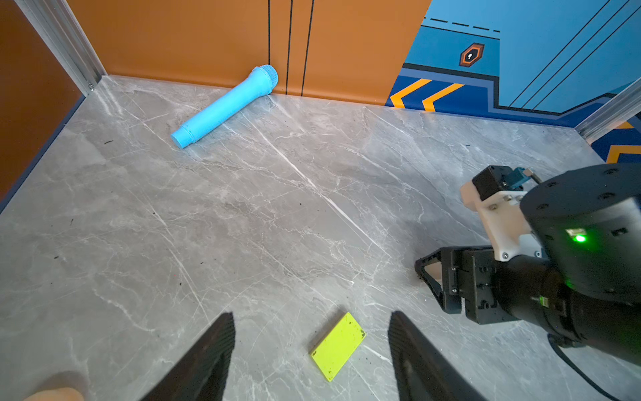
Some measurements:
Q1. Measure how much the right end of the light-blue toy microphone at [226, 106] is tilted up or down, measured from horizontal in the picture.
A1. Up by 37 degrees

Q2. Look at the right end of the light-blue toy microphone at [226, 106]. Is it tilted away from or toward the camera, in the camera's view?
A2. Away from the camera

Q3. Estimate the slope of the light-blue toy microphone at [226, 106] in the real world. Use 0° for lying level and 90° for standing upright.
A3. 4 degrees

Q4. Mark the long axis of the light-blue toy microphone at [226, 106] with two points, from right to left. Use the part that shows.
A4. [275, 70] and [176, 144]

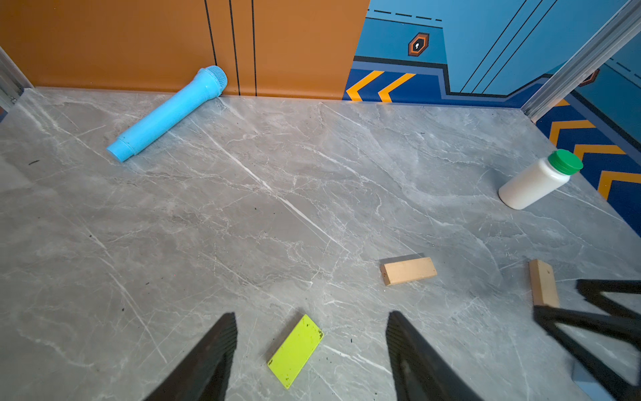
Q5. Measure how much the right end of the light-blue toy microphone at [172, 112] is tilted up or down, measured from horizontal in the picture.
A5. Up by 38 degrees

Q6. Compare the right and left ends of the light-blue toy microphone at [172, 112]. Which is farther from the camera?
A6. The right end

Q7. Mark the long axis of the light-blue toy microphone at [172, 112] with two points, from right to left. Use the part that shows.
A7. [223, 72] and [114, 156]

